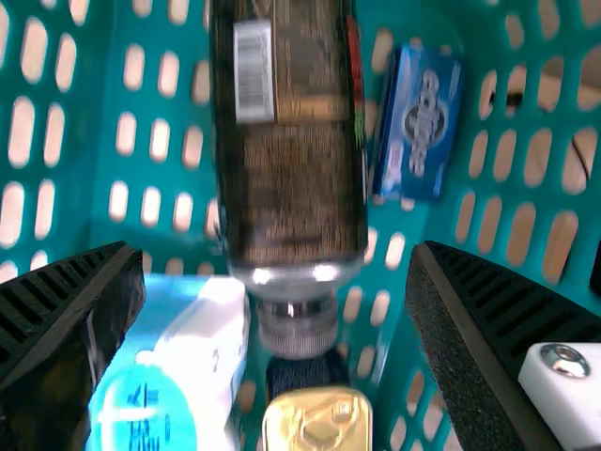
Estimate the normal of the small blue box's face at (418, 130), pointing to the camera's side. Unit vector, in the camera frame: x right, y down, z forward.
(0.07, 0.18, -0.98)
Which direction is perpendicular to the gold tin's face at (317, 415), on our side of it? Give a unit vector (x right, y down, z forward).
(0.10, 0.23, -0.97)
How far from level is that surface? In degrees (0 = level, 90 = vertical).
2°.
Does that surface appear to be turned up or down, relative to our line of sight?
Down.
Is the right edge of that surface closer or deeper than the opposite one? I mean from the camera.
Deeper.
